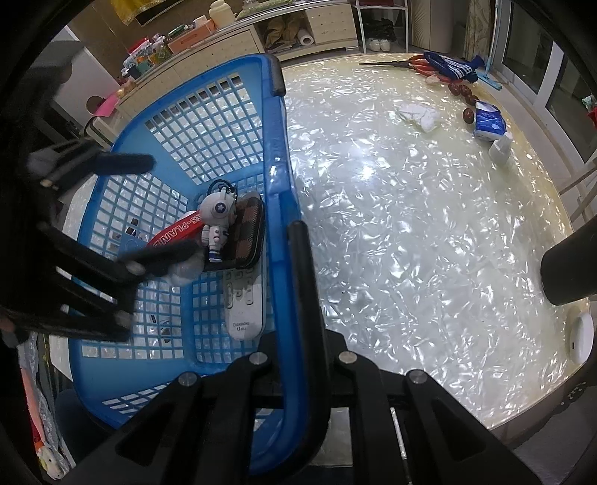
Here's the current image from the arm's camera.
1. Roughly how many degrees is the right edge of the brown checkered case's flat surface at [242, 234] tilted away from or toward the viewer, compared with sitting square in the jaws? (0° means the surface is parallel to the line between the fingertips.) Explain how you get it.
Normal (right, down, forward): [-0.36, -0.33, -0.88]
Line between the fingertips: [1.00, 0.00, -0.01]
Result: 21° toward
